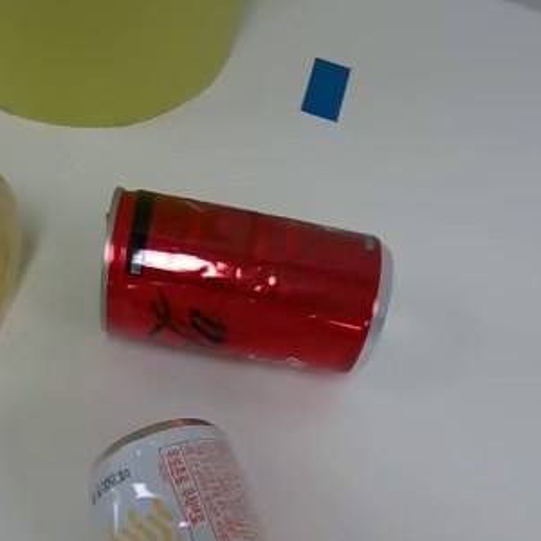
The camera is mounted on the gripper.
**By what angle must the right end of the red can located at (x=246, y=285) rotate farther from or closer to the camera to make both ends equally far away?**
turn it 4° closer to the camera

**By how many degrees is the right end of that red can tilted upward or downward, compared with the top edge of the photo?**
11° down

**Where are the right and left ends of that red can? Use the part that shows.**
(x=386, y=312) and (x=104, y=259)

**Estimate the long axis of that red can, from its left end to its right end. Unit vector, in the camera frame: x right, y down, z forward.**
(0.98, 0.19, 0.10)

